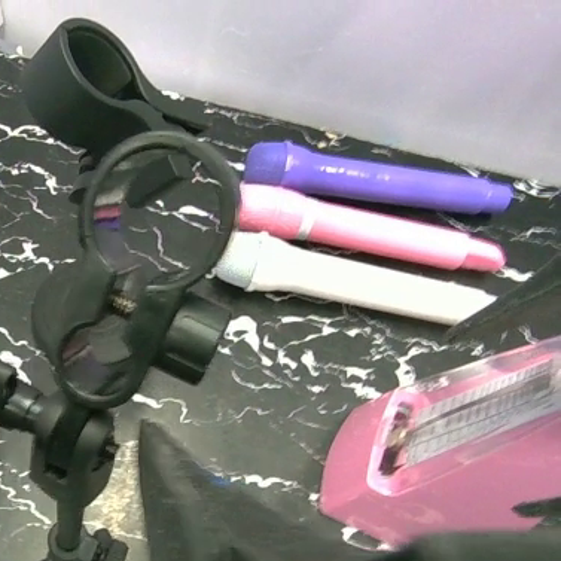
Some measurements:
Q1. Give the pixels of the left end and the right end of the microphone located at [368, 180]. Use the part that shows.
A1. [246, 161] and [510, 202]

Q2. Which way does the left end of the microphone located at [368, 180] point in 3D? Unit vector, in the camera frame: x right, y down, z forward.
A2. x=-0.94, y=-0.17, z=-0.31

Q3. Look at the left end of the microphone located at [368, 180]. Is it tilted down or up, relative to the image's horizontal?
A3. up

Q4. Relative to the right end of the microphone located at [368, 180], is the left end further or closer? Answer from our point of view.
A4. closer

